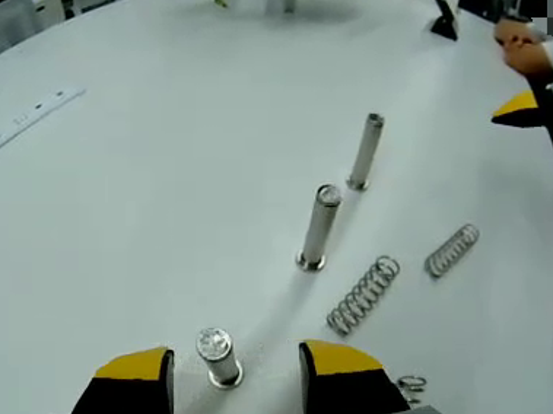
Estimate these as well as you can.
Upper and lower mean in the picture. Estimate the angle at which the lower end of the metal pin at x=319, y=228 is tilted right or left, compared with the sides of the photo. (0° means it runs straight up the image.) 15° left
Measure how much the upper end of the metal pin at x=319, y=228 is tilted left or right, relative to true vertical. 1° left
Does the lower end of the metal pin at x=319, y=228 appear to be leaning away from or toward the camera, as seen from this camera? Away
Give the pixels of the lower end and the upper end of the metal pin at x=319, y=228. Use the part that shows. x=307, y=271 and x=330, y=185
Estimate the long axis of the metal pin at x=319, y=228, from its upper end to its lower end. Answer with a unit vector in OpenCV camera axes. (-0.04, 0.65, 0.76)
